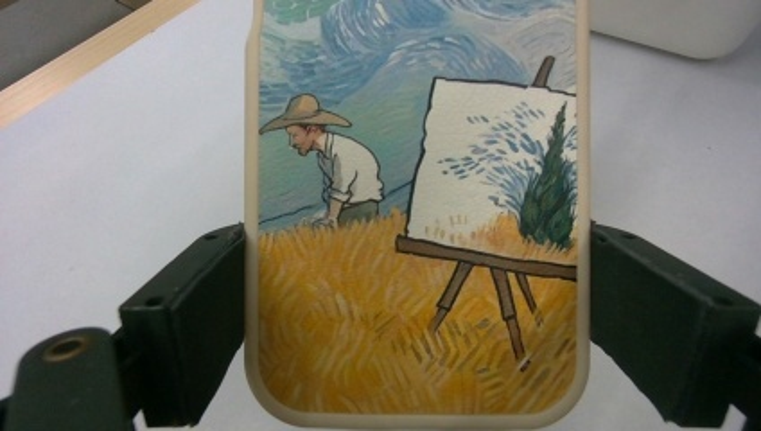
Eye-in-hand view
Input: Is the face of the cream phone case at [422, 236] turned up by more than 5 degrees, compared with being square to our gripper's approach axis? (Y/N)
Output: Y
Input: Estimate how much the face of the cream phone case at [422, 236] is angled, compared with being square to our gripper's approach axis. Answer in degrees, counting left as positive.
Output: 0
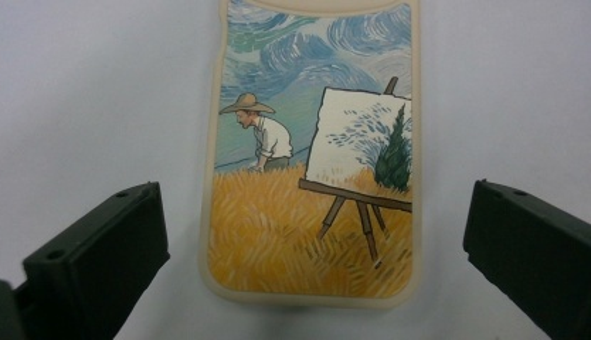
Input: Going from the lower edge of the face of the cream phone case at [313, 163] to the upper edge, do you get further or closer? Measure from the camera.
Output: Further.
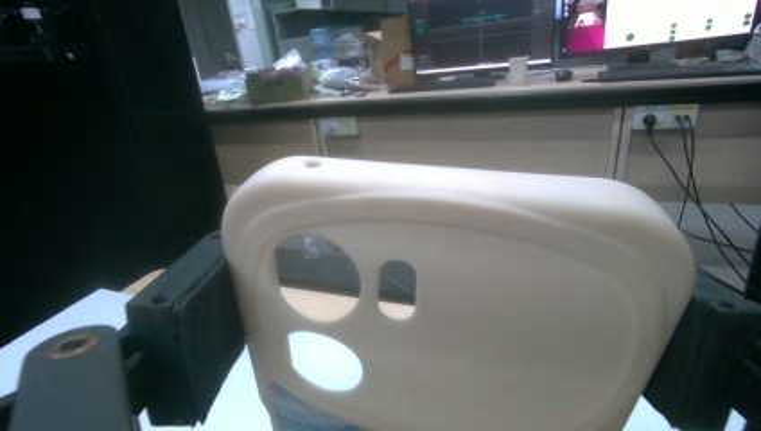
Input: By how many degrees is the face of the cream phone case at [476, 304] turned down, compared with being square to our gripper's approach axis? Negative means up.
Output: 4
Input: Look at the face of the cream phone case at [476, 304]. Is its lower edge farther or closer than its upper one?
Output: Farther.
